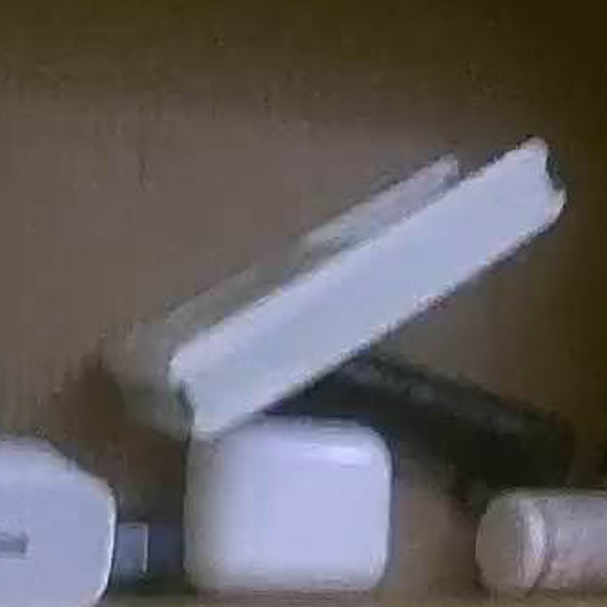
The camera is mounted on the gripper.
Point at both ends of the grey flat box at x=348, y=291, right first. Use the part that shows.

x=555, y=160 and x=135, y=417

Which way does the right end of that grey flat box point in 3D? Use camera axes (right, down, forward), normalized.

[0.77, -0.44, 0.46]

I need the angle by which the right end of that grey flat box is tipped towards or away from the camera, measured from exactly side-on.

away from the camera by 32 deg

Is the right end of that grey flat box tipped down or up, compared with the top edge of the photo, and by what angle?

up by 31 deg

